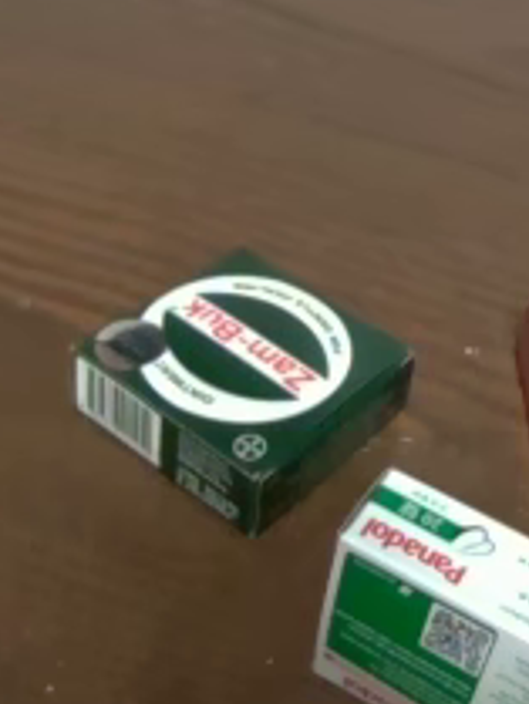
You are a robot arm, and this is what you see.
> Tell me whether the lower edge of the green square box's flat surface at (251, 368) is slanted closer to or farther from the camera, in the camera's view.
closer
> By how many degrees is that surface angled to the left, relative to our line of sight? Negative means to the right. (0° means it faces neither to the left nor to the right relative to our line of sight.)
-9
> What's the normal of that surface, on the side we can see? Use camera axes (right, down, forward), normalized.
(0.13, -0.70, -0.70)
